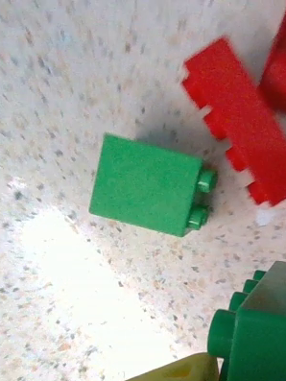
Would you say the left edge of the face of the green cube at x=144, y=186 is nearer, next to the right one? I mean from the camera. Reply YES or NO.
NO
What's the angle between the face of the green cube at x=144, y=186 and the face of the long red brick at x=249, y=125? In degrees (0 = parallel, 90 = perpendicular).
1°
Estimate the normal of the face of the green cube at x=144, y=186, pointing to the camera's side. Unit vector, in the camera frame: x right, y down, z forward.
x=-0.30, y=0.03, z=-0.95
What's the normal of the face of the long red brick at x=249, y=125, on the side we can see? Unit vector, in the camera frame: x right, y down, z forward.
x=-0.31, y=0.02, z=-0.95
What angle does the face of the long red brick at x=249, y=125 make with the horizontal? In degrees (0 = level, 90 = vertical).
1°
